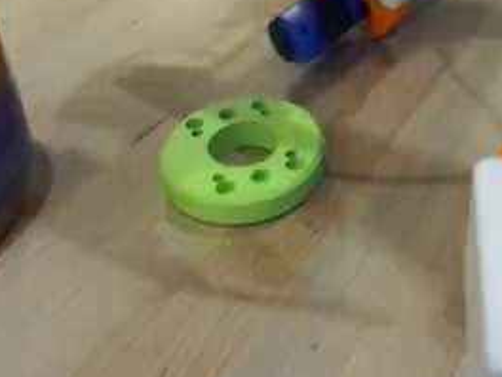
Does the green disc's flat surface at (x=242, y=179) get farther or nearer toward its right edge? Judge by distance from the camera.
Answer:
Nearer
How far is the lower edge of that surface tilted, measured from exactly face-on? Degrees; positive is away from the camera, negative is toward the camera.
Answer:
-45
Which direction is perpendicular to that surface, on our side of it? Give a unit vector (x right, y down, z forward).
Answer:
[-0.12, -0.70, -0.71]
